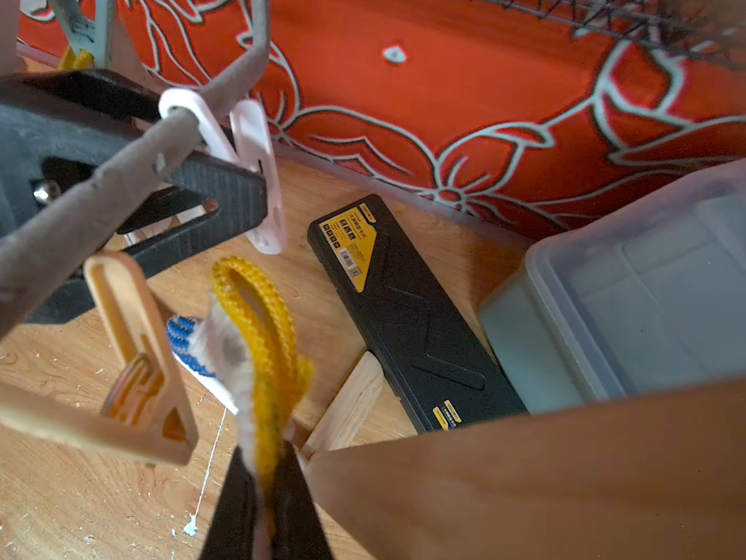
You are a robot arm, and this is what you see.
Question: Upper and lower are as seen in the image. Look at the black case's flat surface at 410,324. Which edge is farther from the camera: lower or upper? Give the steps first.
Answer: Normal (right, down, forward): [0.28, -0.37, -0.89]
Result: The upper edge

